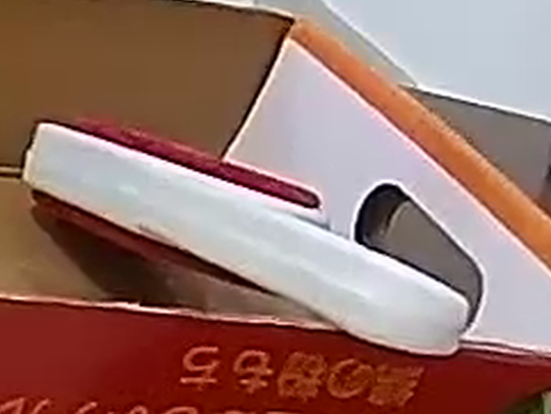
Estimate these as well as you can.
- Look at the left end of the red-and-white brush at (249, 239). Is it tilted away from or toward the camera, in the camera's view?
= away from the camera
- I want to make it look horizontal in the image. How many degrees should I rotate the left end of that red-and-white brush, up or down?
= turn it 24 degrees down
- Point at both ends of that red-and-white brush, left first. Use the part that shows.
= (29, 145) and (464, 340)
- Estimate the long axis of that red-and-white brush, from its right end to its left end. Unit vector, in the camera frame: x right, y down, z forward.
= [-0.46, -0.17, 0.87]
